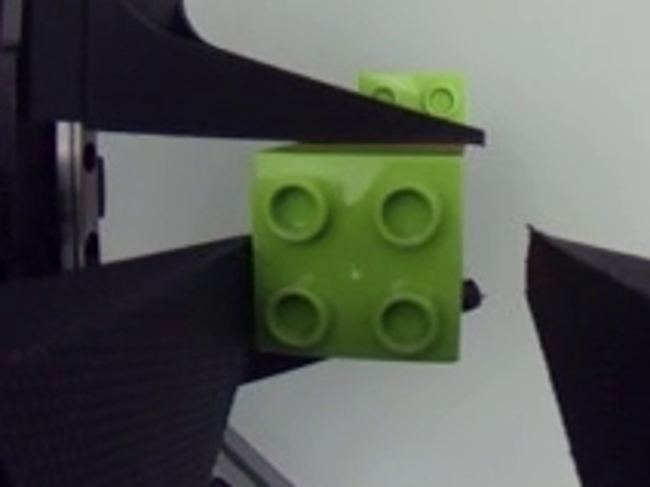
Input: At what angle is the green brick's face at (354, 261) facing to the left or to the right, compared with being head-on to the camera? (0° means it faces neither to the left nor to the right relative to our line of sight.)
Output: To the left by 7 degrees.
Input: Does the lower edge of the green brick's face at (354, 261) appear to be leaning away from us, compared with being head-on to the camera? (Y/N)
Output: Y
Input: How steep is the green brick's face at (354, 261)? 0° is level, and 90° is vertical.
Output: 32 degrees.
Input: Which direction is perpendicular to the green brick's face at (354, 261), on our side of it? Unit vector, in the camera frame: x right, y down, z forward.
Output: (-0.16, 0.18, -0.97)
